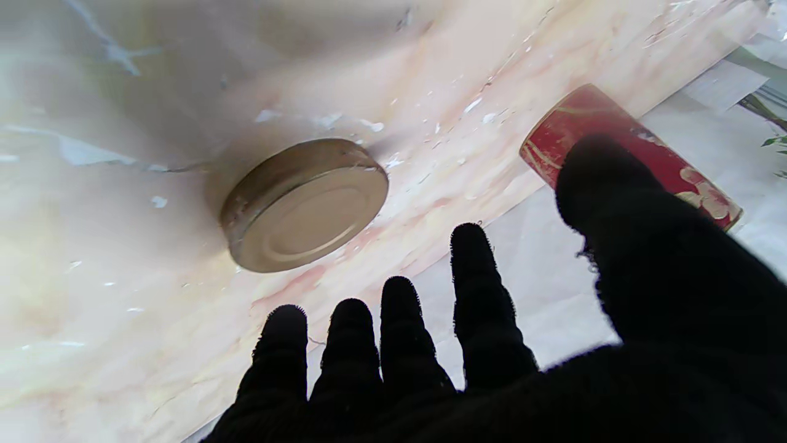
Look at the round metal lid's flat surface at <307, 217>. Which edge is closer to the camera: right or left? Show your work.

Normal (right, down, forward): (0.57, 0.72, -0.38)
Result: left

